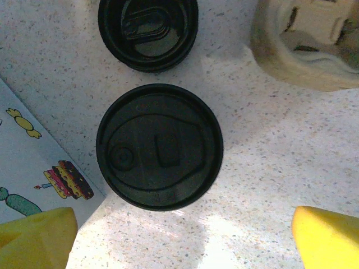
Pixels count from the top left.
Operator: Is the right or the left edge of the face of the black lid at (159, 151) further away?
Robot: left
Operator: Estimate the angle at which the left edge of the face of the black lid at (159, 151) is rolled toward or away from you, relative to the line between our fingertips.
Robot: away by 5 degrees
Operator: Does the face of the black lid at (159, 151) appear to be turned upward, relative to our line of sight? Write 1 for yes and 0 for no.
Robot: 0
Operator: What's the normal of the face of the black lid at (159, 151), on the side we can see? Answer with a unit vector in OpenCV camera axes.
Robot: [-0.09, 0.08, -0.99]
